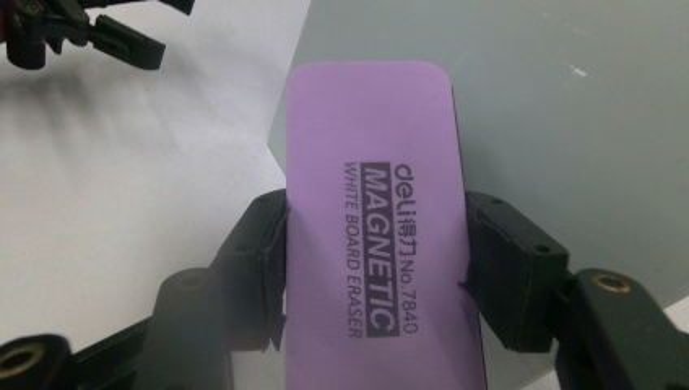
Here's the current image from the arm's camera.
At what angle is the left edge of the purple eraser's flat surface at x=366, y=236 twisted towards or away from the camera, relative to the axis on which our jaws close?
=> 1° away
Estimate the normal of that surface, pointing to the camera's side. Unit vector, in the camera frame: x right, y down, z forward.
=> (0.00, -0.21, -0.98)
